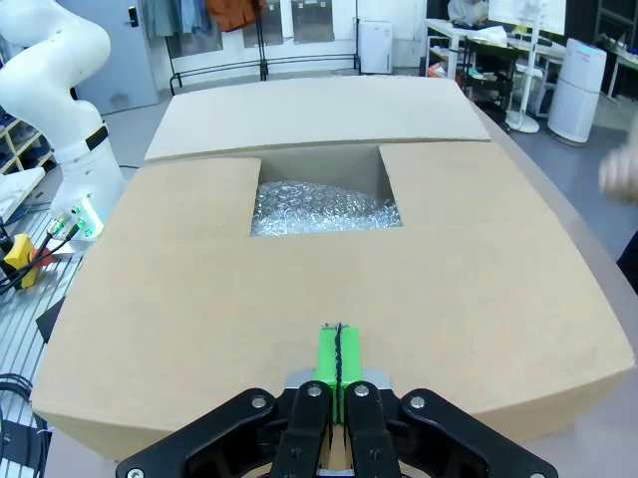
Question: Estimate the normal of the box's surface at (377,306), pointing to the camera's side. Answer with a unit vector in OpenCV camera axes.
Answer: (-0.05, -0.71, -0.70)

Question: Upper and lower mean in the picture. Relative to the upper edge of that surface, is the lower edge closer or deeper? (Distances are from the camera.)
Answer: closer

